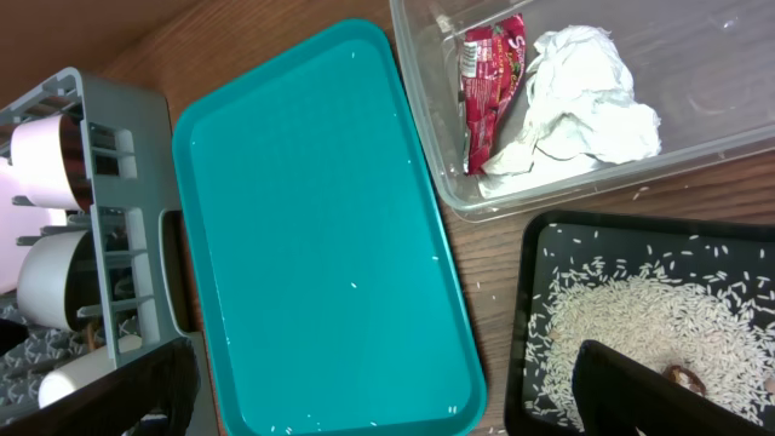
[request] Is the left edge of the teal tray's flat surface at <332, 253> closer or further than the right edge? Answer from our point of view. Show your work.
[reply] Normal (right, down, forward): [-0.39, -0.04, -0.92]
Result: further
